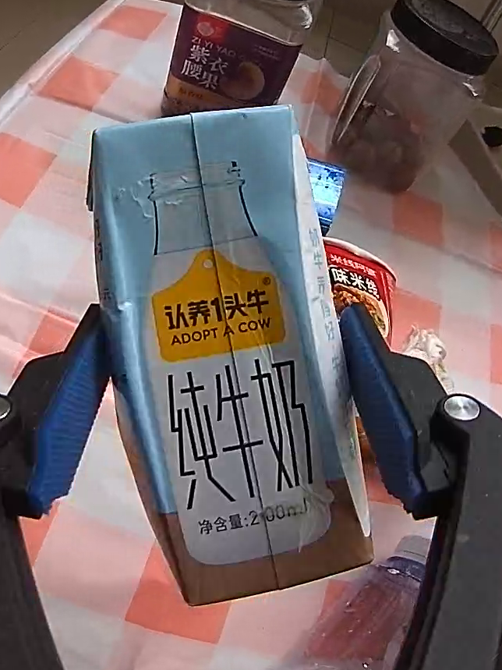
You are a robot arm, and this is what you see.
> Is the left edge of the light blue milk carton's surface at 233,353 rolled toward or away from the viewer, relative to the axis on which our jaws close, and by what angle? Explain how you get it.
Normal (right, down, forward): x=0.08, y=0.04, z=-1.00
Line between the fingertips: x=1.00, y=0.00, z=0.06
Result: Toward by 1 degree.
